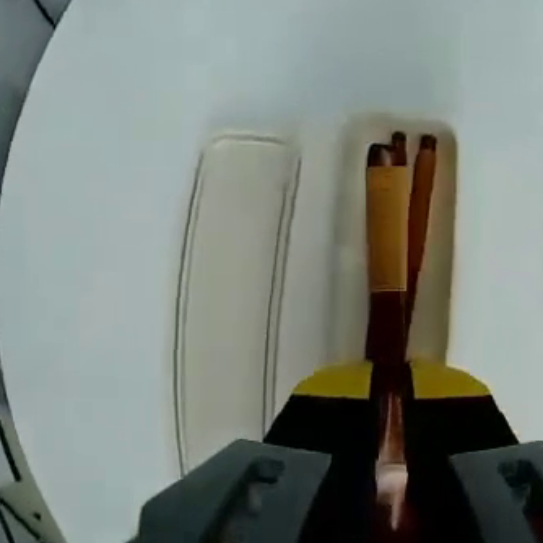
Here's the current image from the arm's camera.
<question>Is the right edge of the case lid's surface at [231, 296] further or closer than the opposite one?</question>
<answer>closer</answer>
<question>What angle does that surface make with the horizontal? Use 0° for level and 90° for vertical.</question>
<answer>0 degrees</answer>
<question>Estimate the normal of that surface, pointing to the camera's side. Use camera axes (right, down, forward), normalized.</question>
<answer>x=-0.27, y=-0.02, z=-0.96</answer>
